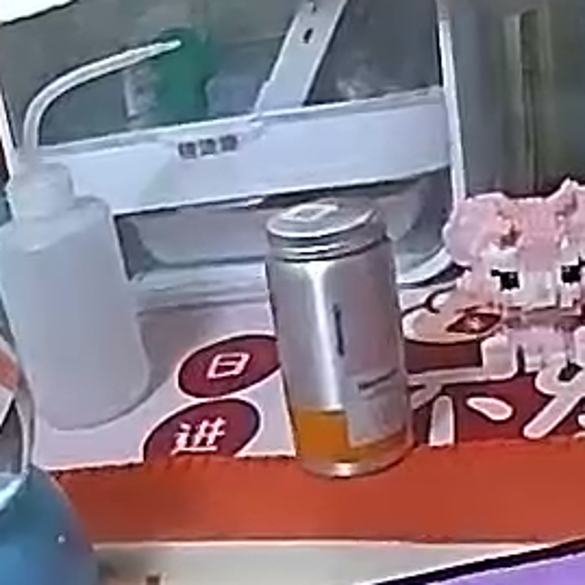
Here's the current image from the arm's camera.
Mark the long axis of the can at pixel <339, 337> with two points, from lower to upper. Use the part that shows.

<357, 474> and <323, 200>

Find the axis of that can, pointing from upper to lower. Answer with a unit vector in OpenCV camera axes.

x=0.14, y=0.95, z=0.28

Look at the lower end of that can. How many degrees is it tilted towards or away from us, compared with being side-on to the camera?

away from us by 19°

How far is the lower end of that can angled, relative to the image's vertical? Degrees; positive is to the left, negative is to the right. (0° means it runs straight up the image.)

-7

